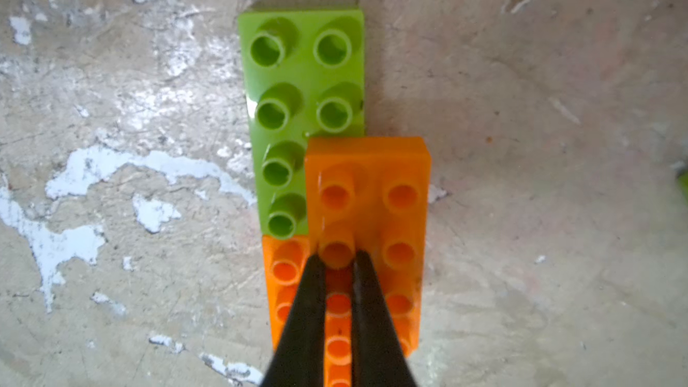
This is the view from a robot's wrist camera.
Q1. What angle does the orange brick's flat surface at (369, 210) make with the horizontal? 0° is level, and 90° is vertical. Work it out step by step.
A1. Normal (right, down, forward): (-0.03, 0.51, -0.86)
Up: (0.00, 0.59, -0.81)
Result: 6°

